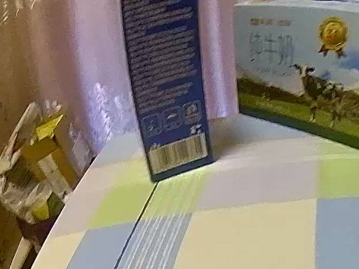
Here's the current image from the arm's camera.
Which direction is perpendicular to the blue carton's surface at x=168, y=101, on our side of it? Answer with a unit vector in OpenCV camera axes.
(0.18, 0.35, -0.92)
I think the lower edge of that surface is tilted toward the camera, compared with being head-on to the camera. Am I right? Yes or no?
no
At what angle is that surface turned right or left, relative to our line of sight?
9 deg right
